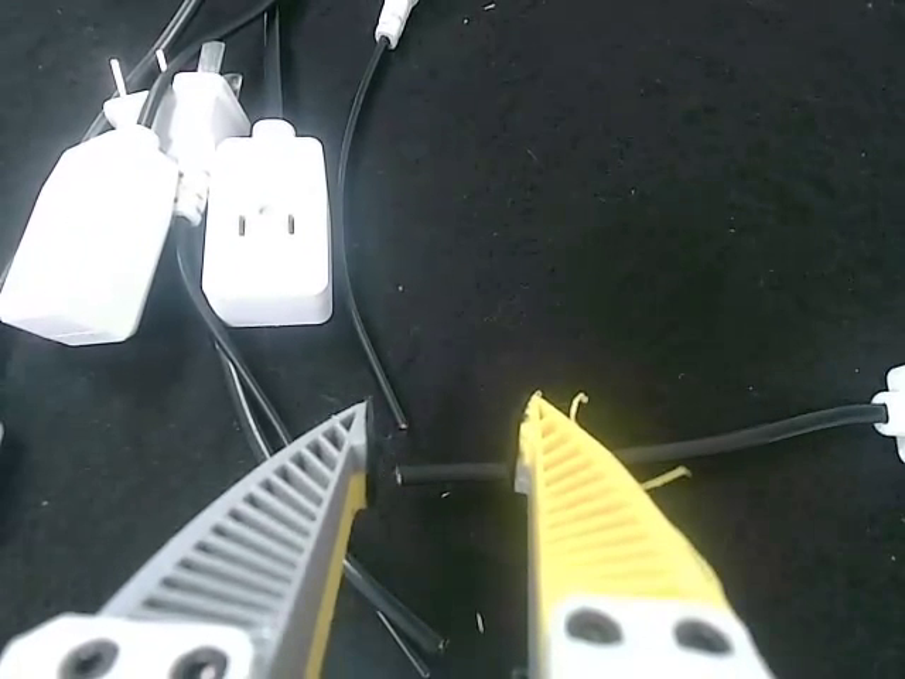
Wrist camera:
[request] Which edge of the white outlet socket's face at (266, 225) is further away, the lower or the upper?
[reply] upper
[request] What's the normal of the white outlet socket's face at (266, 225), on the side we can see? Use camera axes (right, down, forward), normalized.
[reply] x=0.09, y=-0.38, z=-0.92
